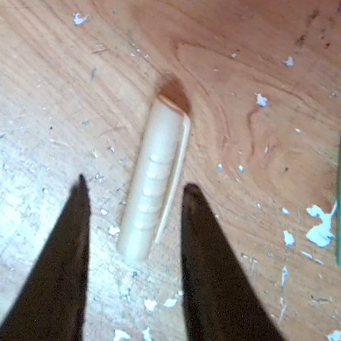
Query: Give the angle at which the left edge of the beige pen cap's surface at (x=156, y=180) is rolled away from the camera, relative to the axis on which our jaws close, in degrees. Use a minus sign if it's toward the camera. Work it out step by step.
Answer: Normal (right, down, forward): (0.13, 0.45, -0.88)
Line between the fingertips: (1.00, -0.02, 0.09)
Result: -2
